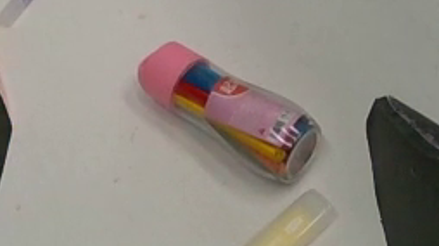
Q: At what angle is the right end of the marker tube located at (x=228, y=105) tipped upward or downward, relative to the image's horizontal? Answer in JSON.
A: {"direction": "down", "degrees": 32}
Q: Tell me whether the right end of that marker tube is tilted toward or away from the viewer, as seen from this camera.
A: toward
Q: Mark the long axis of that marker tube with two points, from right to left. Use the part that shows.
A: (x=312, y=157) and (x=145, y=55)
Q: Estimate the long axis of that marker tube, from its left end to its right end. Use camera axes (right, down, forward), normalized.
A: (0.75, 0.47, -0.47)
